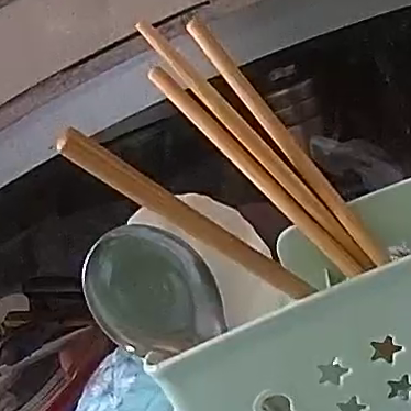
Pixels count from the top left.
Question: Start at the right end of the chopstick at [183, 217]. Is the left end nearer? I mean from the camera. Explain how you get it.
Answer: Ends: left [60, 137]; right [310, 297]
Axis, right to left (right, down, forward): x=-0.73, y=-0.48, z=-0.48
Result: Yep

